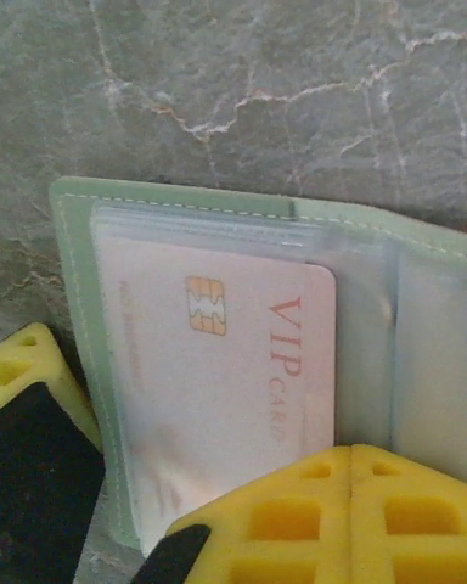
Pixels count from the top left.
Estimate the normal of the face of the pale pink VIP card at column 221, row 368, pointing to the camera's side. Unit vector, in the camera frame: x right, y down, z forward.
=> (-0.61, 0.26, -0.75)
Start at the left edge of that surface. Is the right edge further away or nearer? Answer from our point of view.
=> Nearer.
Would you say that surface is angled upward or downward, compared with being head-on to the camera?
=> Down.
